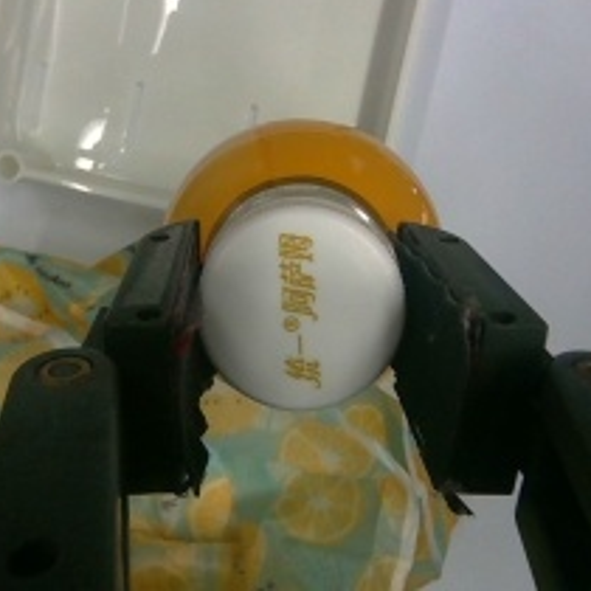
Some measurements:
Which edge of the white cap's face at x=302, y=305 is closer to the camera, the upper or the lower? upper
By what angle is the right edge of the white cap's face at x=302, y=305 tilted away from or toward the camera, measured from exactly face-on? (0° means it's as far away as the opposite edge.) 1° away
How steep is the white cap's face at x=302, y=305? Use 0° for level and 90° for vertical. 5°
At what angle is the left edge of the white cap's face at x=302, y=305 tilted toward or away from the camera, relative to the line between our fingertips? 5° away
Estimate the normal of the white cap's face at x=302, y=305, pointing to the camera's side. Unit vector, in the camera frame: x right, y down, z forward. [0.01, 0.27, -0.96]
